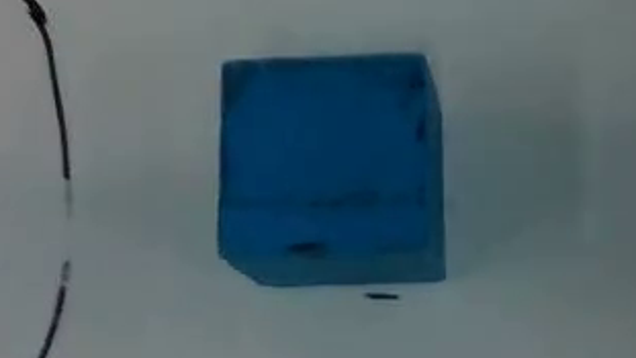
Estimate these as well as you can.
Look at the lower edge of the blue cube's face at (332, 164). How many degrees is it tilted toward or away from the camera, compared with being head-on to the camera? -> toward by 17°
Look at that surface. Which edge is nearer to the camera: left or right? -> right
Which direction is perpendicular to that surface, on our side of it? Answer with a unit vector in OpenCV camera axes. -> (-0.19, -0.28, -0.94)
